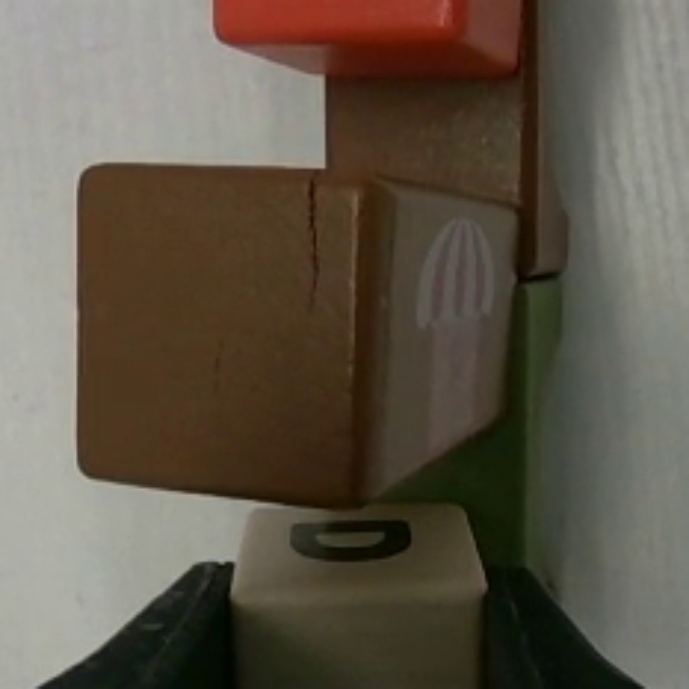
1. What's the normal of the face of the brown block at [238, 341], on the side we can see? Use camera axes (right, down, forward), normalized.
[-0.31, 0.04, -0.95]
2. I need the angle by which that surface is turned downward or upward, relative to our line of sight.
3° down
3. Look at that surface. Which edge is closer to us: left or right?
right
